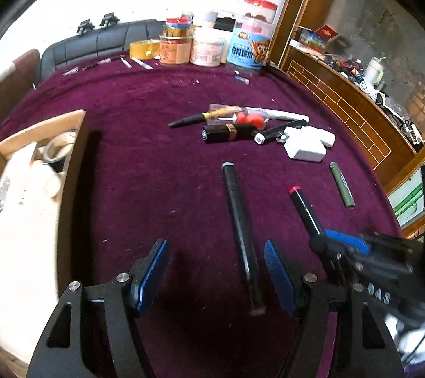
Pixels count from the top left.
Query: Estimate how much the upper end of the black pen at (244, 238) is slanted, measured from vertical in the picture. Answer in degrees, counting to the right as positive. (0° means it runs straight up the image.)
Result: -12
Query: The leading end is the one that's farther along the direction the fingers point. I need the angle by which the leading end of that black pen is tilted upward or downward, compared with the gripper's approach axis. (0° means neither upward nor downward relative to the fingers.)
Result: upward by 45°
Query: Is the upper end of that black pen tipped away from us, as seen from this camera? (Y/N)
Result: Y
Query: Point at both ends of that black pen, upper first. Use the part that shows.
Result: (226, 161) and (259, 315)
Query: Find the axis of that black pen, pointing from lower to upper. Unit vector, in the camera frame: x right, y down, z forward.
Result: [-0.14, -0.84, 0.53]
